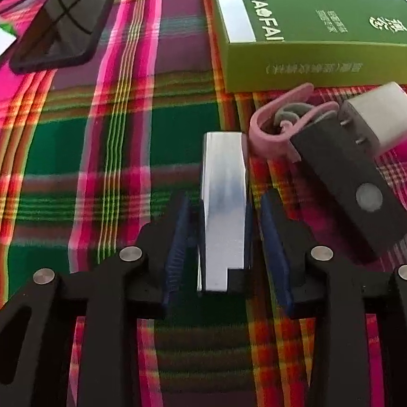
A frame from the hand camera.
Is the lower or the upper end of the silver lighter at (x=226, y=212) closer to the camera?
the lower end
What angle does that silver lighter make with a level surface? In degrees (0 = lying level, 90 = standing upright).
5°
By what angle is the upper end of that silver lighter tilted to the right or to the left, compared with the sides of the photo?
1° to the right
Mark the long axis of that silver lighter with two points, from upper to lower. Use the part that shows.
(x=227, y=132) and (x=224, y=293)
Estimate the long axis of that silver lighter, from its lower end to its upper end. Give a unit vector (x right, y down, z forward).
x=0.05, y=-0.96, z=0.27
